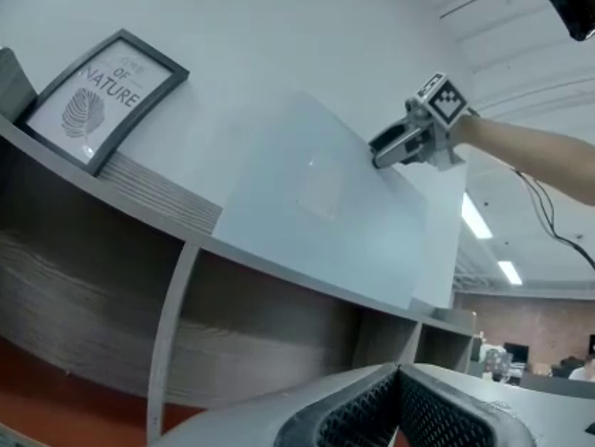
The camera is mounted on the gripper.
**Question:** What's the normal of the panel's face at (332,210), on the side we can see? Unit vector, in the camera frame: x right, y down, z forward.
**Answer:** [0.35, -0.17, -0.92]

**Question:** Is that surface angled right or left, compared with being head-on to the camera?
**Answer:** right

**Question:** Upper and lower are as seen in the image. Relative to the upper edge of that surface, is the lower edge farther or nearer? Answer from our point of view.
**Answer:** nearer

